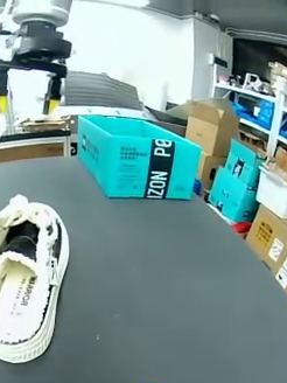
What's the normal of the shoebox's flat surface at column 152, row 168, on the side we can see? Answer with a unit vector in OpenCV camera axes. (0.38, 0.42, -0.82)
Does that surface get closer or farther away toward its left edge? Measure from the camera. Closer
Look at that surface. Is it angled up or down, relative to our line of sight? Down
